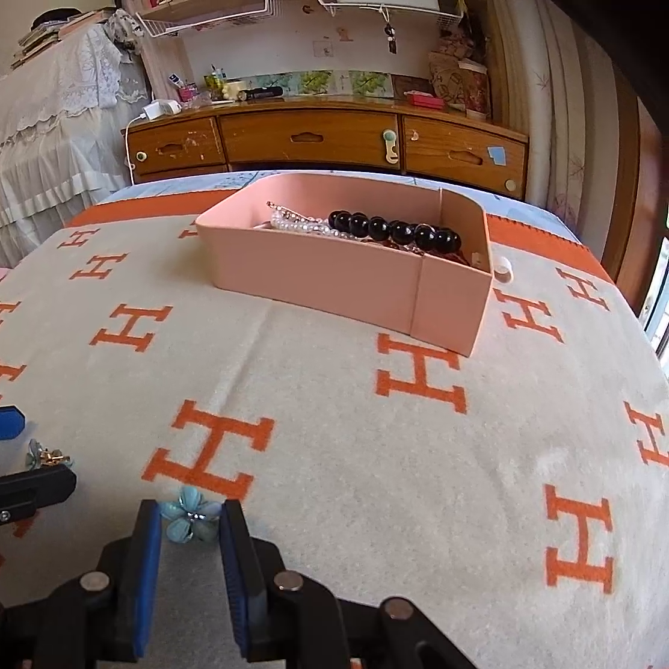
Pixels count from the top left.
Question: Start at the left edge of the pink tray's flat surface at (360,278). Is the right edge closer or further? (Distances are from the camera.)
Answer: closer

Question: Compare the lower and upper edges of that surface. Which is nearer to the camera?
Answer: upper

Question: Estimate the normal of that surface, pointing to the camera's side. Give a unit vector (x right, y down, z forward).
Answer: x=-0.36, y=0.58, z=-0.73

